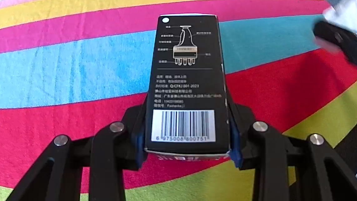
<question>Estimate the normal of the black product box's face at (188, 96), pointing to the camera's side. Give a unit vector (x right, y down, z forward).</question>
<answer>(-0.06, -0.36, -0.93)</answer>
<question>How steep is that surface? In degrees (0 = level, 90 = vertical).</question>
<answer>11°</answer>
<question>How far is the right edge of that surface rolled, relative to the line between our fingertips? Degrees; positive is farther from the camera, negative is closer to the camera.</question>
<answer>-2</answer>
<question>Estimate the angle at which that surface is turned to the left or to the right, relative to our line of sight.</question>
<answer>left by 1°</answer>
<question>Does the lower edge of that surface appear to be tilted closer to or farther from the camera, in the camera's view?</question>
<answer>closer</answer>
